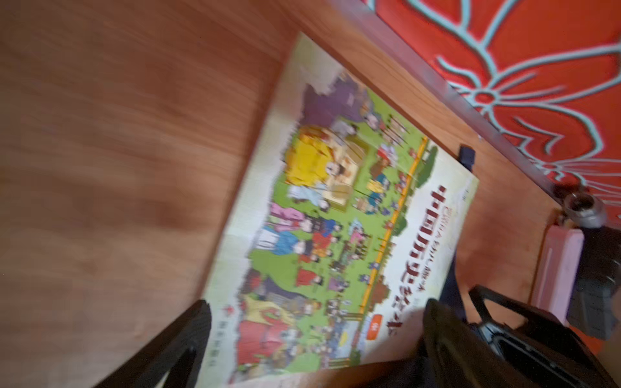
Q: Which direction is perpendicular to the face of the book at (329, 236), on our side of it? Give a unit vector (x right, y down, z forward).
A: (0.46, 0.15, -0.88)
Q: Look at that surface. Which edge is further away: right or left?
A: the right edge
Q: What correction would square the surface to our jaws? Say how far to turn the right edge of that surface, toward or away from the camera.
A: turn it 28 degrees toward the camera
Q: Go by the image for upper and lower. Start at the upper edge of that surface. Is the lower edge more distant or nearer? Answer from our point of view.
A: more distant
